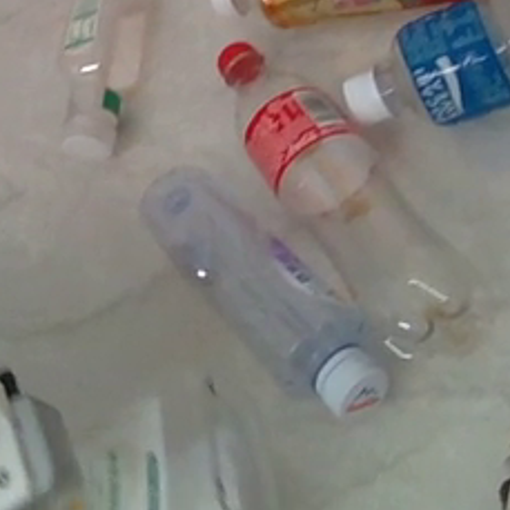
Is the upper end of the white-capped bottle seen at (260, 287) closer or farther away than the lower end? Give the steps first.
Ends: upper (156, 181); lower (375, 406)
Axis, lower to upper (right, down, forward): x=-0.58, y=-0.56, z=0.59
Result: Farther away

